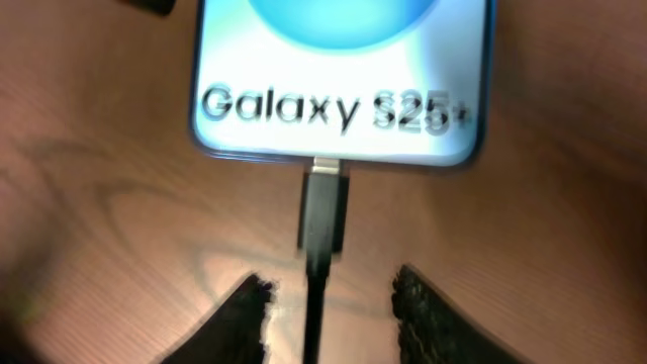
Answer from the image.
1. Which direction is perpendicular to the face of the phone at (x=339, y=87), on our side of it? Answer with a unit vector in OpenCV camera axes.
(-0.10, 0.00, -1.00)
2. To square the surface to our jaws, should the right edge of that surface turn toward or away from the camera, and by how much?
Turn it 6° away from the camera.
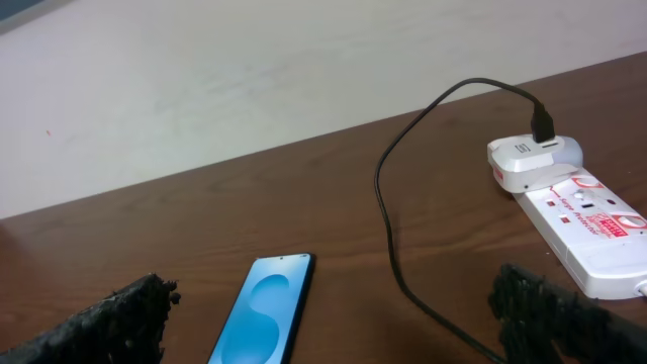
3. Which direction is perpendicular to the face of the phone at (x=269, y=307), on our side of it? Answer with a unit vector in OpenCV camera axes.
(-0.35, -0.78, -0.52)
